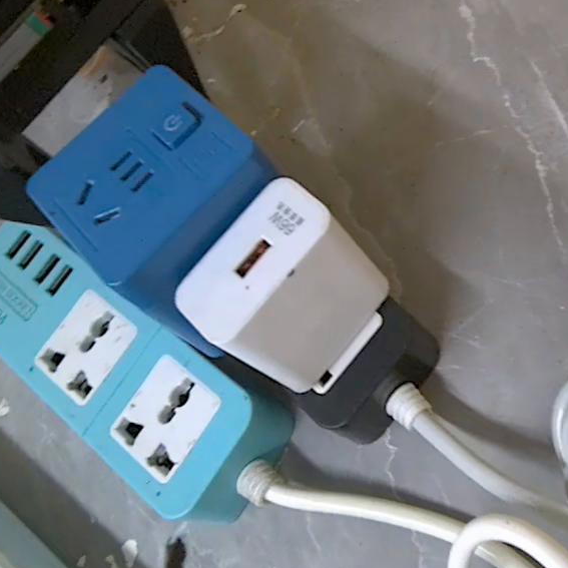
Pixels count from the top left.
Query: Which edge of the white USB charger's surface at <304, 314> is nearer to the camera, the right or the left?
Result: The left edge
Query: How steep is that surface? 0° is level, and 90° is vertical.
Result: 79 deg
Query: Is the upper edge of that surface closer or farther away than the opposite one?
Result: Closer
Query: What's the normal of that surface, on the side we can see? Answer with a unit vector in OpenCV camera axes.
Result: [0.49, 0.52, -0.69]
